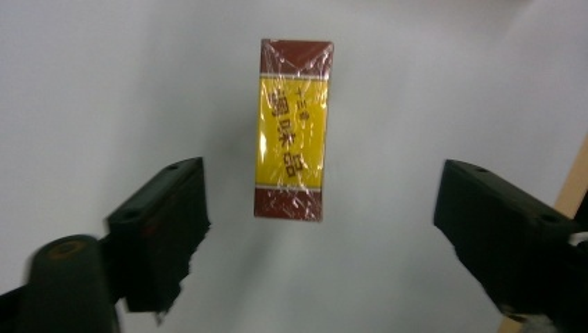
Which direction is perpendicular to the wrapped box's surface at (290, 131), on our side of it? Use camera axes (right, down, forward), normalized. [-0.08, 0.12, -0.99]
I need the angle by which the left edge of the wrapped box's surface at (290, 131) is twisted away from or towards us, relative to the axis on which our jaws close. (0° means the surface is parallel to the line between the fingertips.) Away by 4°.
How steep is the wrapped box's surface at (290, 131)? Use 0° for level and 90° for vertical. 3°.
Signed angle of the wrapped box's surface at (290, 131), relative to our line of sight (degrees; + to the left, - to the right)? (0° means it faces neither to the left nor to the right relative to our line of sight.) 5
